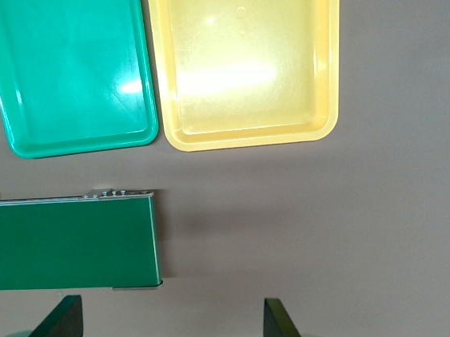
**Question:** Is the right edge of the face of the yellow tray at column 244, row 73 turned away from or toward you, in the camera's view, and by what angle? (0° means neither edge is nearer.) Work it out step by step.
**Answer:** Normal (right, down, forward): (0.03, 0.16, -0.99)
Result: Away from me by 5 degrees.

